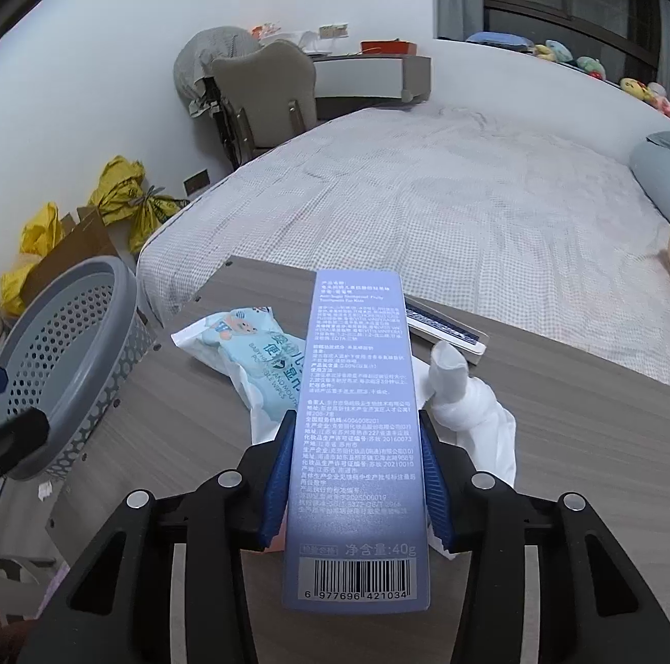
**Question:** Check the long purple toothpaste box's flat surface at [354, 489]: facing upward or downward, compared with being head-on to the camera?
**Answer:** Upward.

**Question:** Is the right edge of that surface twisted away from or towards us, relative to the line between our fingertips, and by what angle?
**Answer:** 0°.

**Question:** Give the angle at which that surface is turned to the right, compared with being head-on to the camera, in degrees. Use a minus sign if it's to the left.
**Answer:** 0

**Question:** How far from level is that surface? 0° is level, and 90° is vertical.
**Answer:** 5°.

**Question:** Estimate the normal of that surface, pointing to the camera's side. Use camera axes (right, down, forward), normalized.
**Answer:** [-0.05, -0.68, -0.73]

